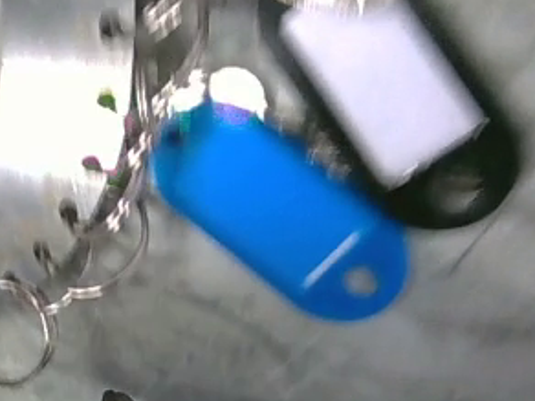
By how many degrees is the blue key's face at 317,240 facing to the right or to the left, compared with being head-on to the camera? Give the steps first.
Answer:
Normal (right, down, forward): [-0.18, 0.31, -0.93]
Result: 8 deg left
